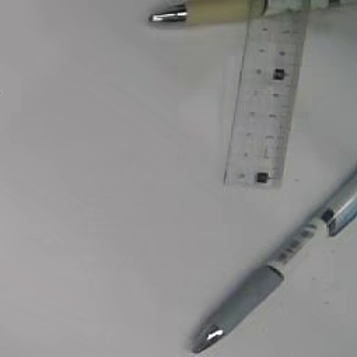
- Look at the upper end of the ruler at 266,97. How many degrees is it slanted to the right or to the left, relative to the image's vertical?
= 9 degrees right
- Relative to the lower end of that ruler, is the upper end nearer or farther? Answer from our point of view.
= farther
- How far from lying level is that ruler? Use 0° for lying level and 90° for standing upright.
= 0 degrees
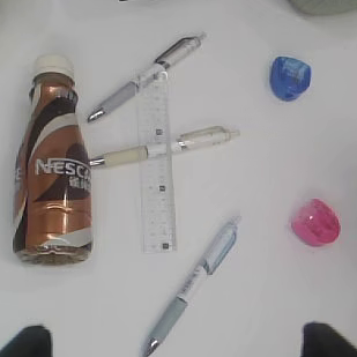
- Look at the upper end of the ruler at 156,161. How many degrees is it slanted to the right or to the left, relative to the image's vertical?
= 3 degrees left
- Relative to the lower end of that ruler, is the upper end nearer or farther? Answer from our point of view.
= farther
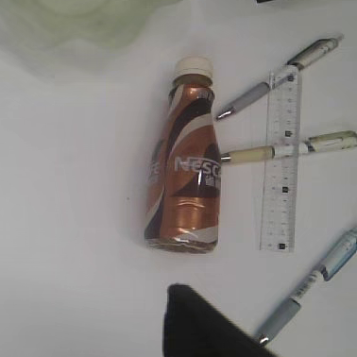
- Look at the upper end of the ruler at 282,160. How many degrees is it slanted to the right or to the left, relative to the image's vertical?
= 4 degrees right
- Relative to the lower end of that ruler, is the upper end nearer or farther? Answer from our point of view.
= farther
